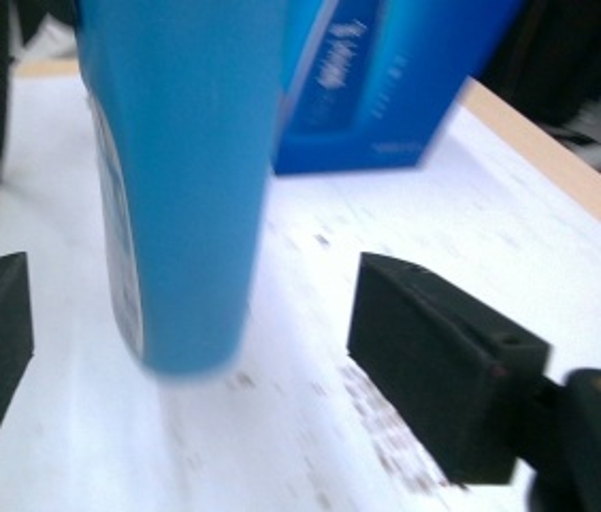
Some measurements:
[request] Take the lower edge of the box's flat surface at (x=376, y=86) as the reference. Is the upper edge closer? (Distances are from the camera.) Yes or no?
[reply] yes
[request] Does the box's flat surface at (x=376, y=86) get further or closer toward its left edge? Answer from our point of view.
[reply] closer
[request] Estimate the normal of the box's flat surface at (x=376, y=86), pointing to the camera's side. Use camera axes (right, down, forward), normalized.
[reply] [0.31, 0.74, -0.60]
